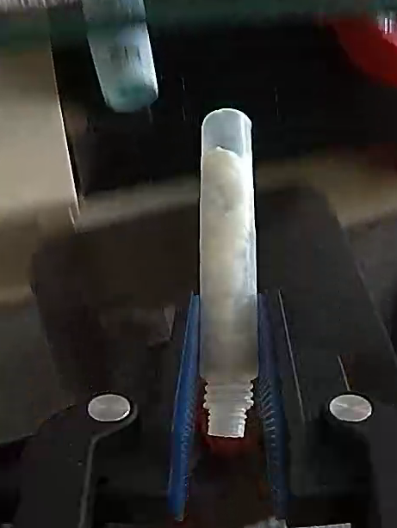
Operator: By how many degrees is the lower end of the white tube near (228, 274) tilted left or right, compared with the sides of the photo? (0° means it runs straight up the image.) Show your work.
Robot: Ends: lower (230, 437); upper (225, 109)
Result: Right by 1 degree.
